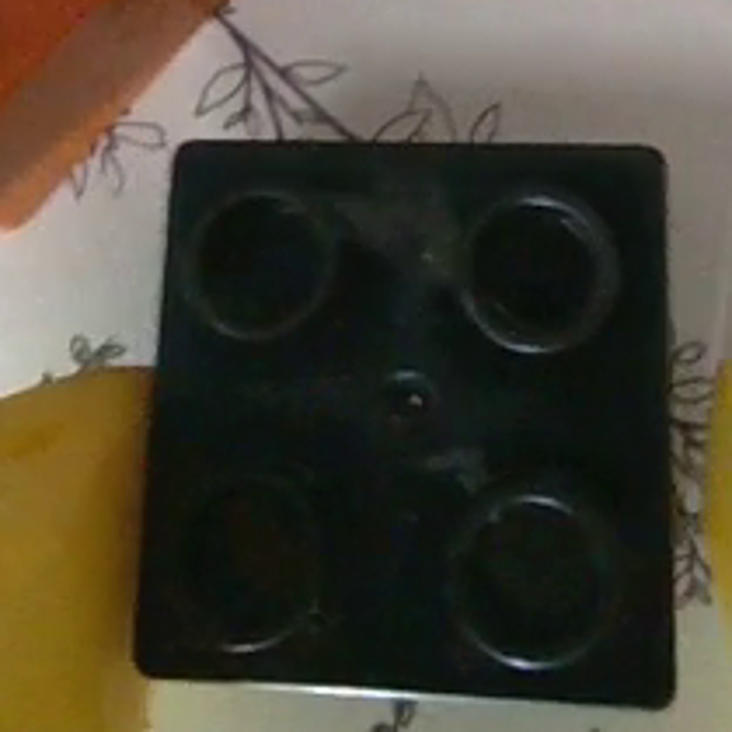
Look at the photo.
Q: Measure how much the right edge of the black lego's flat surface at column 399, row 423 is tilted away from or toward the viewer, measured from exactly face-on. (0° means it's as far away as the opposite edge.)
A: Toward by 6 degrees
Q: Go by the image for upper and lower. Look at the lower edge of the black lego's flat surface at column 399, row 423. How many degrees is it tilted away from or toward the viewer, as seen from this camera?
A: Away by 4 degrees
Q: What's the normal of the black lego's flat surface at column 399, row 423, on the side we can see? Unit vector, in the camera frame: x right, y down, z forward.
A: (-0.13, 0.03, -0.99)
